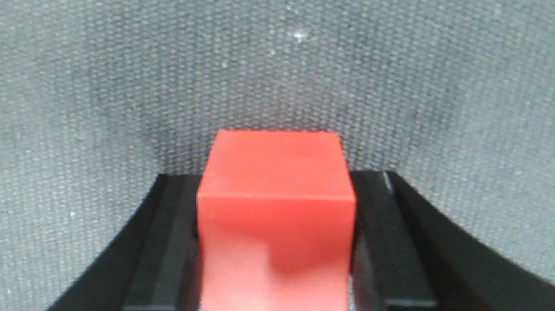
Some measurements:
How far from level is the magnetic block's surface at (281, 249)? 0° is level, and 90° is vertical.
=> 2°
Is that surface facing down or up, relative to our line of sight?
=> Down
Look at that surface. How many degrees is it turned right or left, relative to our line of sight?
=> Right by 2°
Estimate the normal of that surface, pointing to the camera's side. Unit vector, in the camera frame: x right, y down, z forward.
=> (0.02, 0.48, -0.88)
